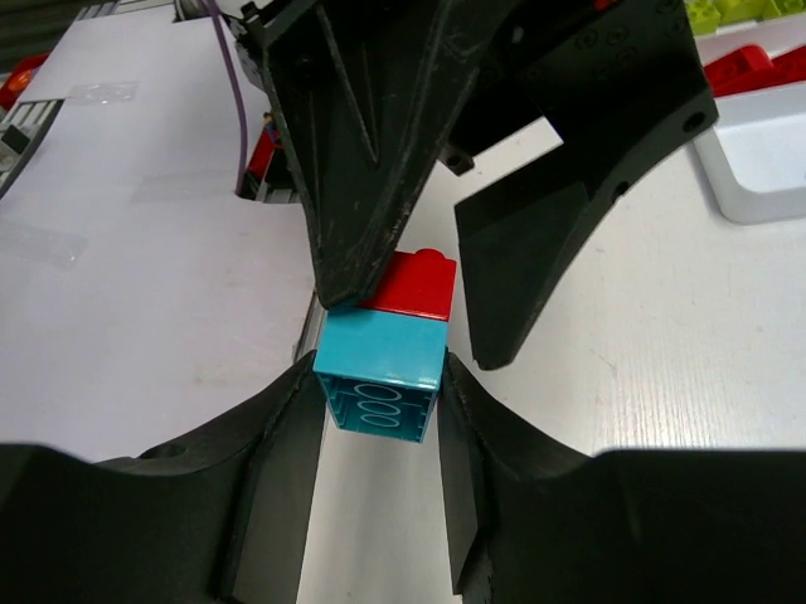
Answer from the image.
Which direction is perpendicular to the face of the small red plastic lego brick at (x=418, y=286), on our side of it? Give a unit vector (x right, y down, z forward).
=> [0.08, -0.45, -0.89]
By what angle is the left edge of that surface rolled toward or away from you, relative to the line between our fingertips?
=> 4 deg toward me
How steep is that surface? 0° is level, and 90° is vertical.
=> 19 deg
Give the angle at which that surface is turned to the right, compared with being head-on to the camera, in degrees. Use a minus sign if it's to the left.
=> 7
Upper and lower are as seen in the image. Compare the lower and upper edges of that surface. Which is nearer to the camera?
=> The lower edge
